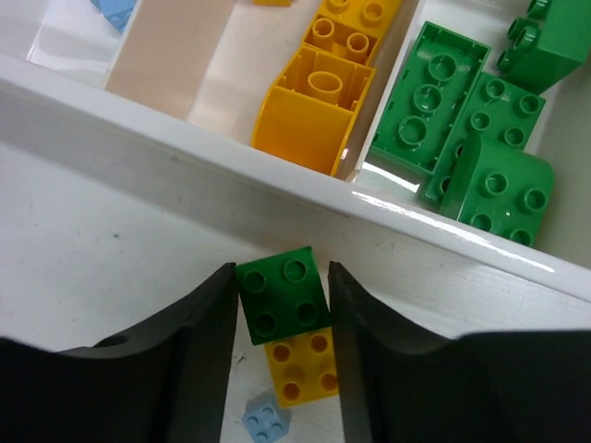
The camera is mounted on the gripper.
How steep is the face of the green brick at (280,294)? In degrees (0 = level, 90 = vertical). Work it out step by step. Normal (right, down, forward): (-0.05, -0.08, -1.00)
Up: (-0.07, -0.06, -1.00)
Result: 2 degrees
